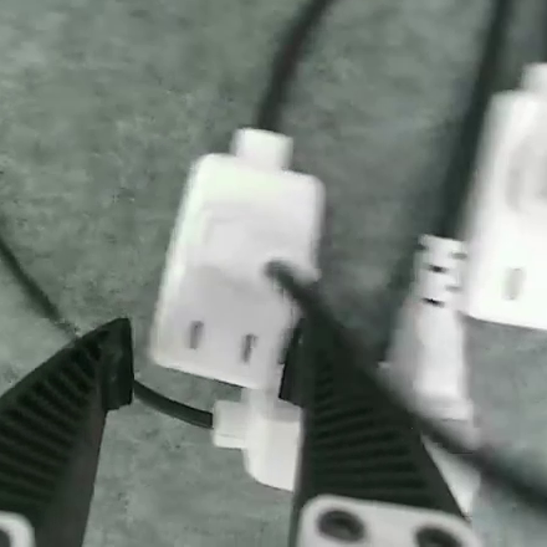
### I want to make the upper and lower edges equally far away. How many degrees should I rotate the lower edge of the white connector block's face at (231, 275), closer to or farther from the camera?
Turn it 8° closer to the camera.

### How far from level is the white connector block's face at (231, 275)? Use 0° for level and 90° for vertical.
5°.

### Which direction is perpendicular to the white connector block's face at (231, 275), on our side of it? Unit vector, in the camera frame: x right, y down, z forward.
[0.13, 0.14, -0.98]

